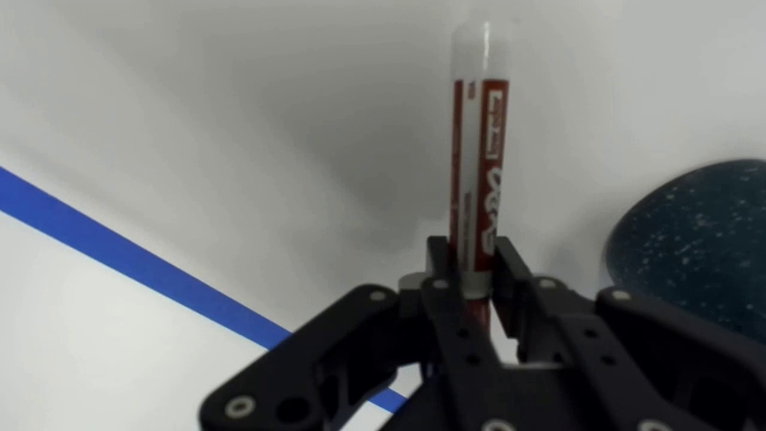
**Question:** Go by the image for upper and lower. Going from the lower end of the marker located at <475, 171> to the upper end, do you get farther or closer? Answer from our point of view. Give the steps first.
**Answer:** Ends: upper <484, 1>; lower <468, 328>
Axis, lower to upper (right, down, forward): (-0.01, -0.97, -0.26)
Result: closer

